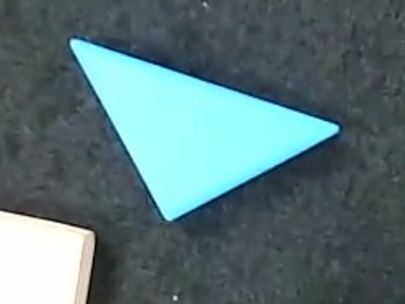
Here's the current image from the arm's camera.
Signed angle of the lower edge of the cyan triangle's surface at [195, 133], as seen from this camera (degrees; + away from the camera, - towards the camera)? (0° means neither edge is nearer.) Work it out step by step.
Normal (right, down, forward): [-0.11, -0.02, -0.99]
Result: -3

